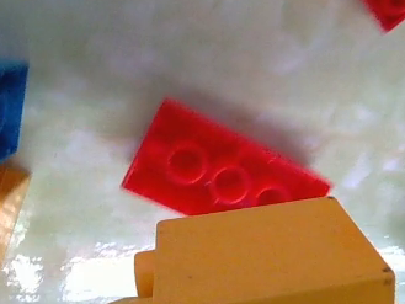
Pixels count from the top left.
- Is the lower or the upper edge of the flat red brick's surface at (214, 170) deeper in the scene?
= Lower
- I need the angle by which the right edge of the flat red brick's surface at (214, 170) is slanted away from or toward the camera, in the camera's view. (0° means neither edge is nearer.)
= Away by 5°
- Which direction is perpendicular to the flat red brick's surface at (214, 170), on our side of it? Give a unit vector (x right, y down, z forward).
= (0.05, 0.14, -0.99)
